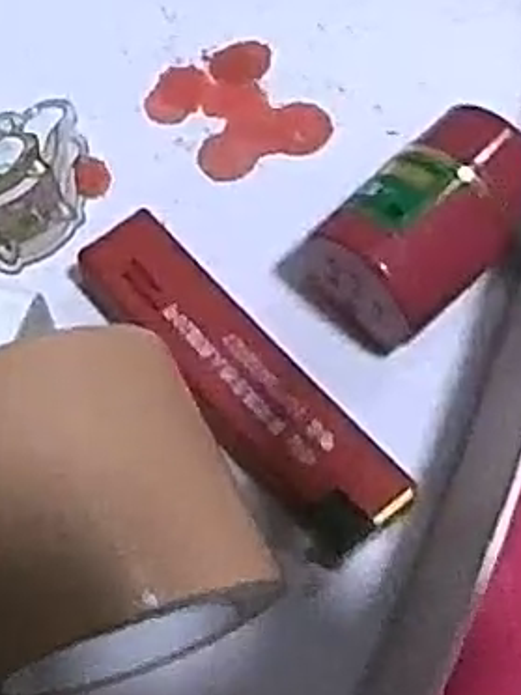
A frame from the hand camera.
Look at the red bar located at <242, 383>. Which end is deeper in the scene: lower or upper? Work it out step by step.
Ends: lower <378, 534>; upper <108, 227>
Axis, upper to lower (right, down, forward): (0.63, 0.72, -0.30)
Result: the upper end

